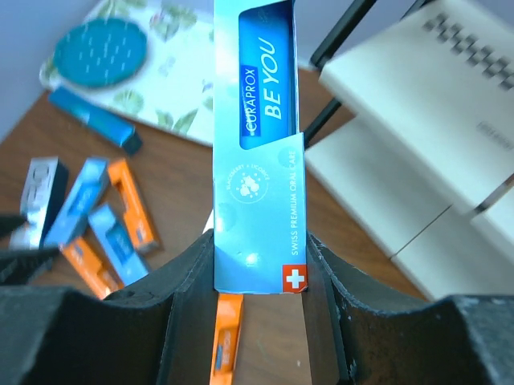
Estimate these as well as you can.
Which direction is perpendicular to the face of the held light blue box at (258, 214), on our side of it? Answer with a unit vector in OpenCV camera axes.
(-0.04, -0.12, -0.99)

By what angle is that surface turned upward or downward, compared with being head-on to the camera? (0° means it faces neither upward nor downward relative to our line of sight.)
up by 3°

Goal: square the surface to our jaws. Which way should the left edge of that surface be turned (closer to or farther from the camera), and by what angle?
turn it closer to the camera by 1°

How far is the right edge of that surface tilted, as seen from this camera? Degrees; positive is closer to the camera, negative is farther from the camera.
2

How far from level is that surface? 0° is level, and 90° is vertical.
15°

